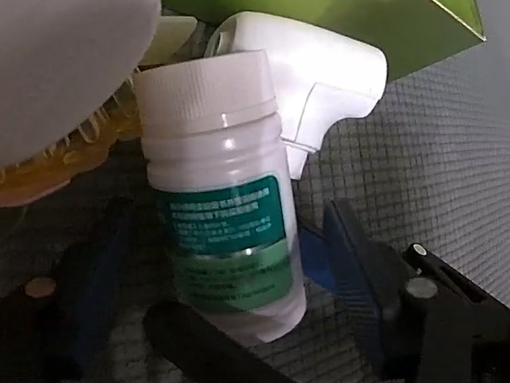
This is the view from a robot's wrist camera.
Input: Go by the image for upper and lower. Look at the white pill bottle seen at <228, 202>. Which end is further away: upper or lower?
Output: The lower end.
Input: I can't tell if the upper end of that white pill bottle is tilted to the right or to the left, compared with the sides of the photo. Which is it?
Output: To the left.
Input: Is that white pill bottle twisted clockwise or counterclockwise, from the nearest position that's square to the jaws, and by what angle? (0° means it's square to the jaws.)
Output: 10 degrees counterclockwise.
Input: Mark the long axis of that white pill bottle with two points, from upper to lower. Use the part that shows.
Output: <203, 58> and <256, 343>
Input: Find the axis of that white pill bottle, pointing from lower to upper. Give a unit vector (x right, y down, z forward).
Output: (-0.16, -0.93, -0.32)
